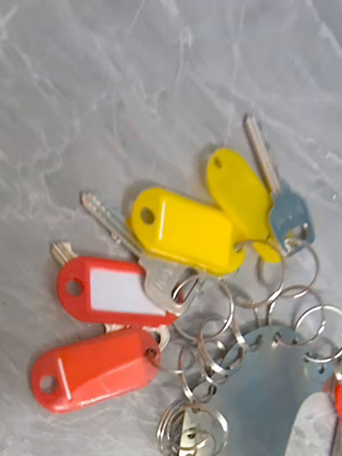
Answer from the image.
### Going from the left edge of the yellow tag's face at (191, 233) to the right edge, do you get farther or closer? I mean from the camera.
Farther

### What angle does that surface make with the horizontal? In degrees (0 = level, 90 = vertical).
4 deg

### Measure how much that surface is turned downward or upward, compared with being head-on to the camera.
15 deg upward

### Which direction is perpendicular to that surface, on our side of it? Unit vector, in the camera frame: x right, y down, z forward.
x=0.46, y=-0.24, z=-0.86

